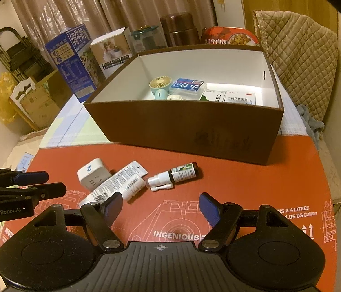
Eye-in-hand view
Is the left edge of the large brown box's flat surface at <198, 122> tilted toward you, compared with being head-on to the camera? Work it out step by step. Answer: Normal (right, down, forward): (-0.33, 0.78, -0.53)
Result: no
